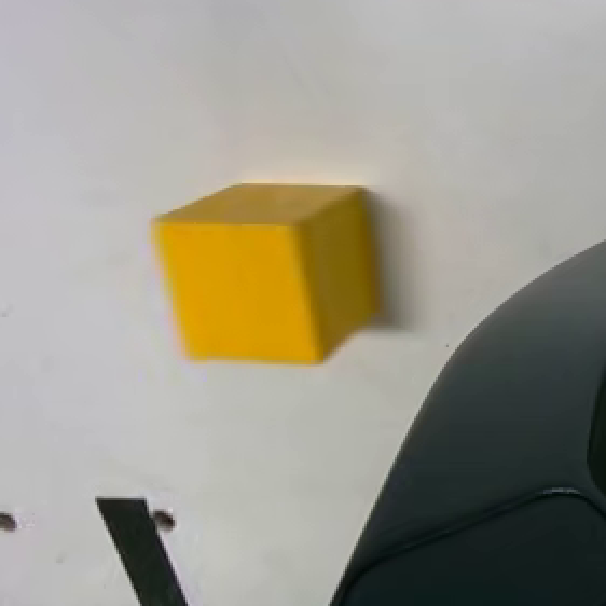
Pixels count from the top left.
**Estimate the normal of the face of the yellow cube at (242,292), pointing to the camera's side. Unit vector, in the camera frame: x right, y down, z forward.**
[-0.45, 0.36, -0.82]

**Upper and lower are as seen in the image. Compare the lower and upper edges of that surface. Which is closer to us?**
The upper edge

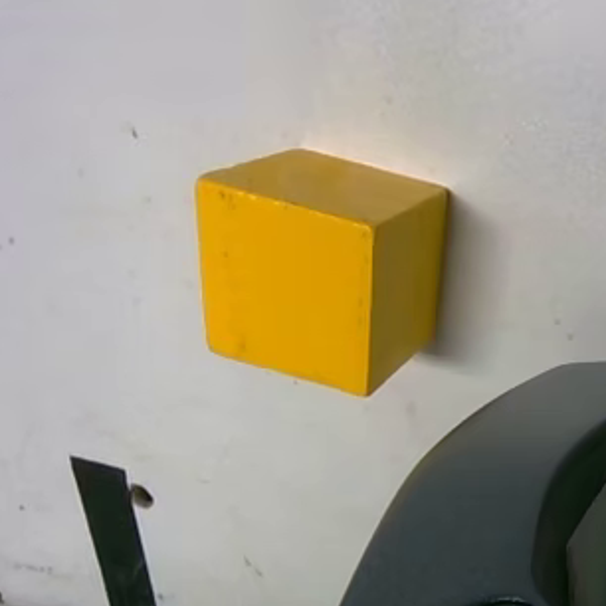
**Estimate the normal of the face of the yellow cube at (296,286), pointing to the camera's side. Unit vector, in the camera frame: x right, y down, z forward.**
[-0.49, 0.32, -0.81]

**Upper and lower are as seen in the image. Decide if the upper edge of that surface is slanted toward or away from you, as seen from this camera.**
Toward me

